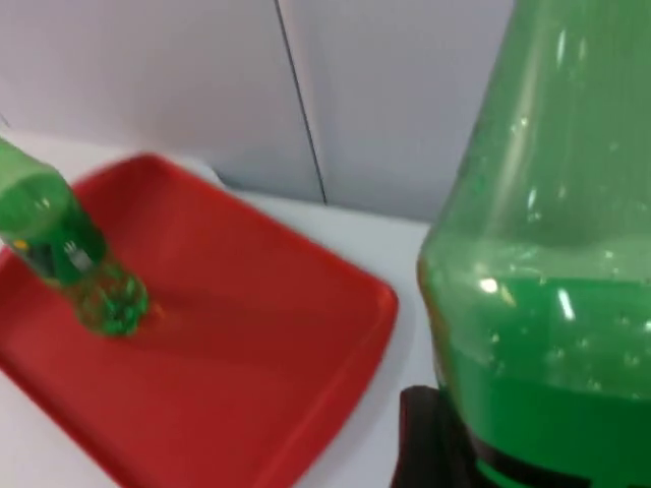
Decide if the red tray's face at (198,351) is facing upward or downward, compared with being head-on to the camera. Up
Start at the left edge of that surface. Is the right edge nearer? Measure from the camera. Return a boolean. True
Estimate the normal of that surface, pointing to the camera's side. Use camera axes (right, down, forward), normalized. (-0.18, -0.56, -0.81)
